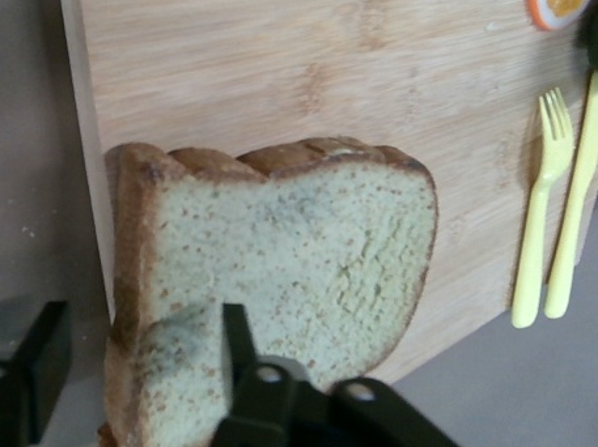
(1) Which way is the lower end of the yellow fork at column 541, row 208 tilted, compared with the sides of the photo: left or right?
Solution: Left.
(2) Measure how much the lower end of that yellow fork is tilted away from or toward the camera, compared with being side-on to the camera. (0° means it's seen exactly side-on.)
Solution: Away from the camera by 35°.
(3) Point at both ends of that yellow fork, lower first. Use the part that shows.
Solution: column 517, row 327 and column 565, row 88
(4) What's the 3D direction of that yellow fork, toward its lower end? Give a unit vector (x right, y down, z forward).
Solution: x=0.04, y=0.80, z=0.60
